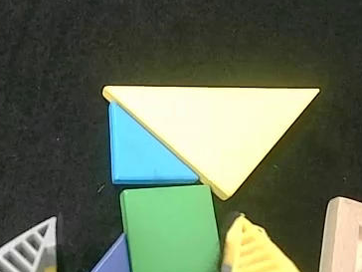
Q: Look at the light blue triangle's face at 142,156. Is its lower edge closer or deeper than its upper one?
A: Closer.
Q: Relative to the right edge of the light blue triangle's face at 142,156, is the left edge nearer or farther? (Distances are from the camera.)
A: Nearer.
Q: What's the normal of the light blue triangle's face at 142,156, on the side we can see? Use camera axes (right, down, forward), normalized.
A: [0.28, -0.38, -0.88]
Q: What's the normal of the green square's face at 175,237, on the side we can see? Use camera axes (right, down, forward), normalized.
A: [0.31, -0.36, -0.88]
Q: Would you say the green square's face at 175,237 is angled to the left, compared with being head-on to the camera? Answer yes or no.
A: No.
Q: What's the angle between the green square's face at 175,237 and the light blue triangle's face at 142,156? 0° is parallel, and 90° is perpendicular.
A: 2°.
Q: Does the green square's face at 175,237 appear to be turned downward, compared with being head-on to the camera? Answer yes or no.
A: No.
